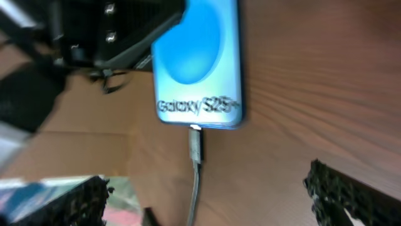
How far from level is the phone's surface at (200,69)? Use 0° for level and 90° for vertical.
24°
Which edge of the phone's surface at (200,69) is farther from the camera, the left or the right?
Left
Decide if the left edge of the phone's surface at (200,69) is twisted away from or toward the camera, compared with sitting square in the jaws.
Away
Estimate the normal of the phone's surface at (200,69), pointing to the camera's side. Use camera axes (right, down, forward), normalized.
x=-0.59, y=0.07, z=-0.81
